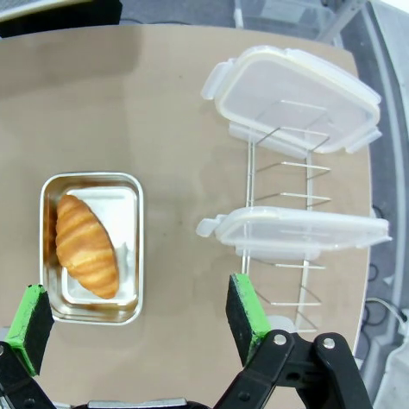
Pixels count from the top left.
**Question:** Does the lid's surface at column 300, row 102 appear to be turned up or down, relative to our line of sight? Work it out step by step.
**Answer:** Normal (right, down, forward): (-0.17, 0.95, -0.25)
Result: Down.

